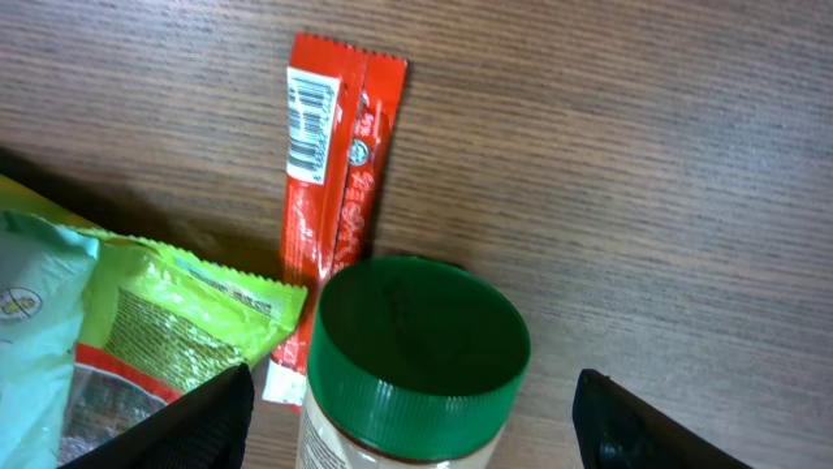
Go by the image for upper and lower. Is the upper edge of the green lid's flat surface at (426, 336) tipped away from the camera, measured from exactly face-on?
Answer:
Yep
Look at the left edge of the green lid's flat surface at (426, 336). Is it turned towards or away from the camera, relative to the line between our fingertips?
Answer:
Towards the camera
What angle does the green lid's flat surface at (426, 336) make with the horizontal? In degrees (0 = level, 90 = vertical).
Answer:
87°
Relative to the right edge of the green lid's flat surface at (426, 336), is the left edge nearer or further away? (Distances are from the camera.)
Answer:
Nearer
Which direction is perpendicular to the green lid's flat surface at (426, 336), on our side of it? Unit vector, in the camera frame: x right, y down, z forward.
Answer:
[0.17, -0.85, -0.49]
